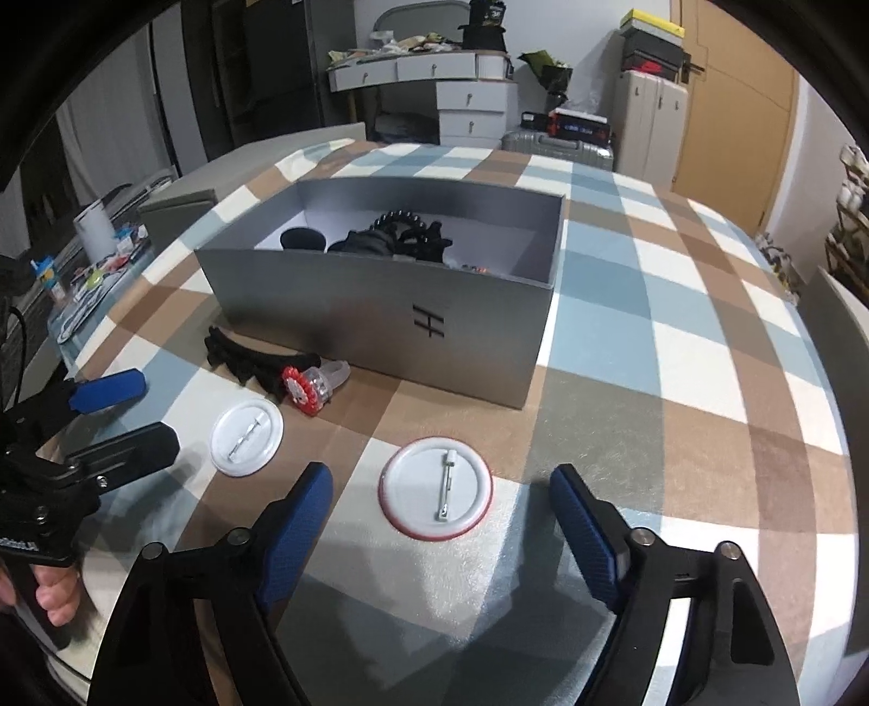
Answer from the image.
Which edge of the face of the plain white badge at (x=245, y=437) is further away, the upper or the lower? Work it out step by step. Normal (right, down, forward): [-0.07, -0.69, -0.72]
Result: Upper
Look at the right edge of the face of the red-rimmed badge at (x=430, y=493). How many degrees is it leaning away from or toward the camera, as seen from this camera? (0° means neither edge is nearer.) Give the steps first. Normal (right, down, forward): [-0.03, -0.70, -0.72]
Result: 3° toward
